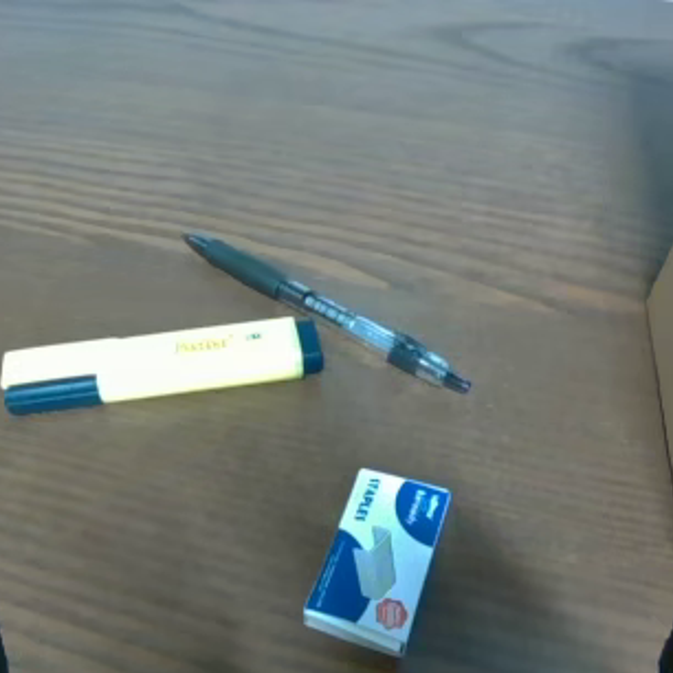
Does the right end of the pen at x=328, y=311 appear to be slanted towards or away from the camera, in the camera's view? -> Towards the camera
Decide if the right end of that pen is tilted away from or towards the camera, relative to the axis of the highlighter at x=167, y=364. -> Towards the camera
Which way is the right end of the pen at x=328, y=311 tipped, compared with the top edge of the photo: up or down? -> Down
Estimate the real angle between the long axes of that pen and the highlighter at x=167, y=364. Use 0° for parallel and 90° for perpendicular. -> 48°
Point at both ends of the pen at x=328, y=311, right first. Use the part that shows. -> x=470, y=386 and x=184, y=235
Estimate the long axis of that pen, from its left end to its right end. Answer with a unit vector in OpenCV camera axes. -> (0.81, 0.44, -0.38)
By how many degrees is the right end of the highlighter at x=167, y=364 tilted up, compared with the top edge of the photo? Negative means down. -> 7
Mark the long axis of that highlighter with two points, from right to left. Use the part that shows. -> x=321, y=344 and x=1, y=386
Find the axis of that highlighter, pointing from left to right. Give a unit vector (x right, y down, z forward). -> (0.98, -0.12, 0.18)
